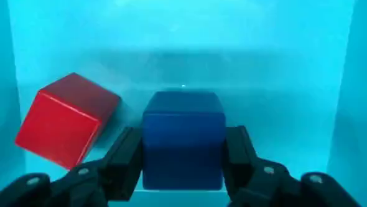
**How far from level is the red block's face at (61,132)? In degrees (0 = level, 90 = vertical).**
2 deg

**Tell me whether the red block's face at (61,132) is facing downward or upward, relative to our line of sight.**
Down

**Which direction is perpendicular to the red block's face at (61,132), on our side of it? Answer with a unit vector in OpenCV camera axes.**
[-0.06, 0.36, -0.93]

